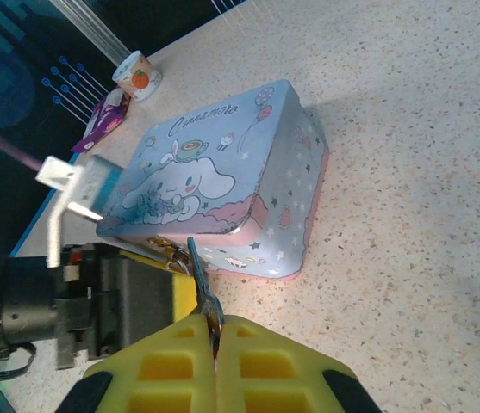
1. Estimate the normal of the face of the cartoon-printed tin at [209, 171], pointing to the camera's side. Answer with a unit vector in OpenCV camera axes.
x=-0.56, y=-0.51, z=-0.65
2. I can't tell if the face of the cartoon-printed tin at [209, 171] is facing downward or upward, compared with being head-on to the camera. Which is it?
upward
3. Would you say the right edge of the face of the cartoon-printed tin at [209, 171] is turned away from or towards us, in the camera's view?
towards us
